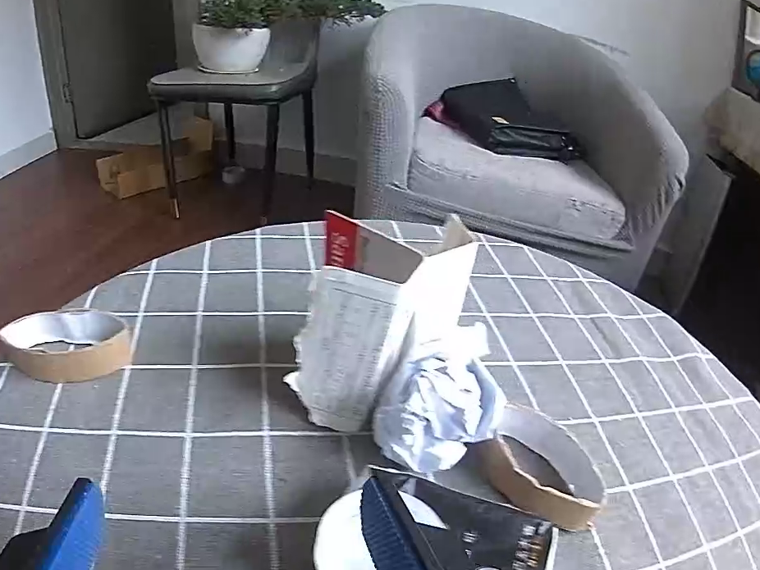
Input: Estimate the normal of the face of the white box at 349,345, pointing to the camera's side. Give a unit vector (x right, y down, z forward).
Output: [-0.12, 0.52, -0.85]
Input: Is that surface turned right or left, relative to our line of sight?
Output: Left
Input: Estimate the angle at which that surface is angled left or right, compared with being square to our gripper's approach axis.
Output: 23 degrees left
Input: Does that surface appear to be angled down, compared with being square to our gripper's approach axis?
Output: Yes
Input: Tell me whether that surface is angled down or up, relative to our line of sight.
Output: Down
